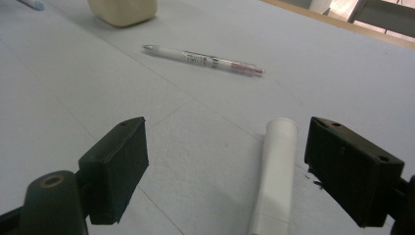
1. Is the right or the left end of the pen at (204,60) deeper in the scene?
Left
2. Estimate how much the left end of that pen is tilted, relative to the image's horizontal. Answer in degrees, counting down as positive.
-11
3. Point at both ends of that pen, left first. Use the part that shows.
(142,48) and (264,72)
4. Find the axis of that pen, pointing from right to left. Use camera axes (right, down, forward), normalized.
[-0.97, -0.22, 0.09]
